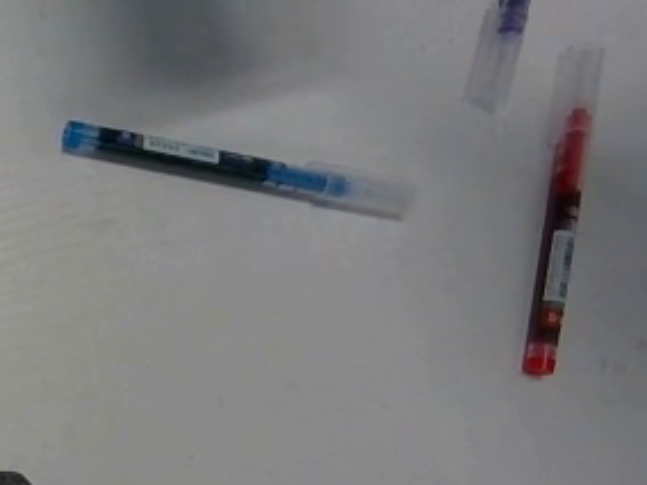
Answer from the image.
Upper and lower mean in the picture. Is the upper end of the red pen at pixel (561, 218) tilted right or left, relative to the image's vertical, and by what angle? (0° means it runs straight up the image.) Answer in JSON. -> {"direction": "right", "degrees": 8}
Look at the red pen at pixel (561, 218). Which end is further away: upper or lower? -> Upper.
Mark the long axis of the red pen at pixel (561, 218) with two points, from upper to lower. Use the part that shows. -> (585, 47) and (540, 377)
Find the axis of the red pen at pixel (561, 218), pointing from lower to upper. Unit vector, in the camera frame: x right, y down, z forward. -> x=0.13, y=-0.89, z=0.43
